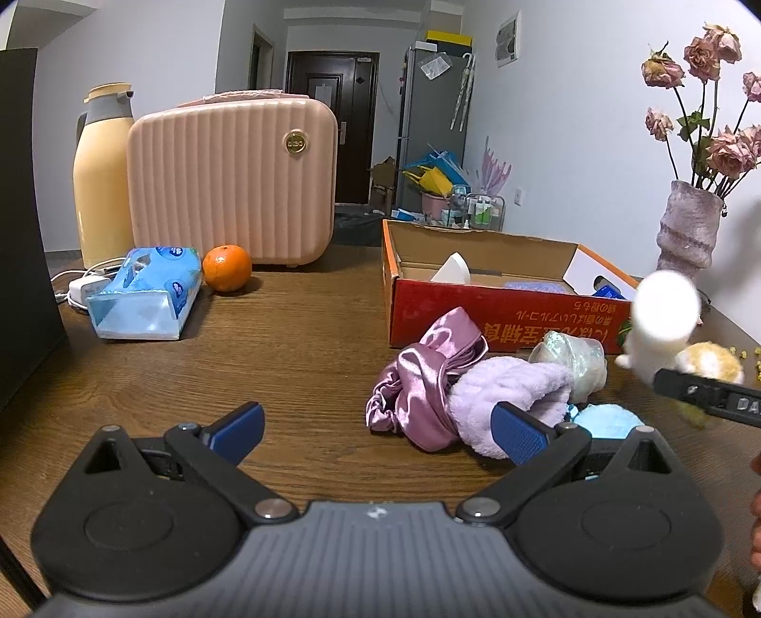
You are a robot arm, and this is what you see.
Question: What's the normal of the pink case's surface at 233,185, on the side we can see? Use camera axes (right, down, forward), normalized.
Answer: x=0.09, y=0.46, z=-0.88

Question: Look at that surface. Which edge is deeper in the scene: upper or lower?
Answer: lower

